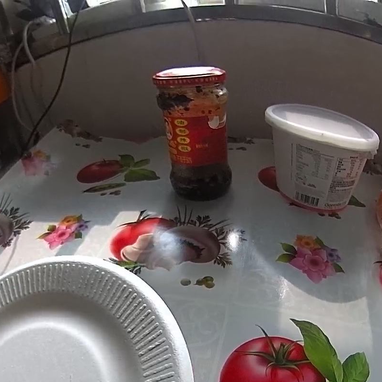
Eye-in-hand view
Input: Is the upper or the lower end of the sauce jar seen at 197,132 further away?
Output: the lower end
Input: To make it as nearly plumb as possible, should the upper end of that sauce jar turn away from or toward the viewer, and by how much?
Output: turn it toward the viewer by 1°
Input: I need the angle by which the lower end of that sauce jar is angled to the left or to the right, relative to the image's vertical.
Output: to the right by 4°
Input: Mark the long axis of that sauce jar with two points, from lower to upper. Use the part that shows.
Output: 202,200 and 191,66
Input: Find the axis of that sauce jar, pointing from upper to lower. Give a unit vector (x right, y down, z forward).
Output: (0.06, 0.86, 0.51)
